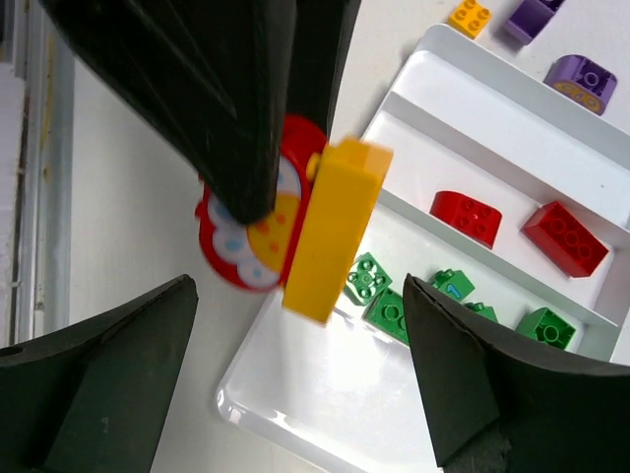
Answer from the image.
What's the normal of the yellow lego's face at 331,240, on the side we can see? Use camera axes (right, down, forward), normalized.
(-0.23, 0.40, -0.89)
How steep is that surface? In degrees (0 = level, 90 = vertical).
39 degrees.
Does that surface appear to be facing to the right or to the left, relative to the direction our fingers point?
Left.
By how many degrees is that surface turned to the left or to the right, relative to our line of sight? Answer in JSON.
{"direction": "left", "degrees": 12}
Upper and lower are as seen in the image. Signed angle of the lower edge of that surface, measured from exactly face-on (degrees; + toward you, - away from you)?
-25
